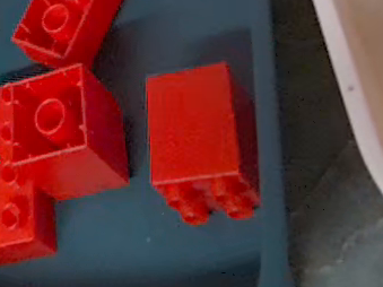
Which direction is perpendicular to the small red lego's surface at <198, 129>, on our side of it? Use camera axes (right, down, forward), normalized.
[-0.33, -0.35, -0.88]
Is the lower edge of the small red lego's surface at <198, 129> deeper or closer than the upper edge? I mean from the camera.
Closer
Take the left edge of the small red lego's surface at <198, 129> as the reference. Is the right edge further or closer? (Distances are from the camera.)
Closer
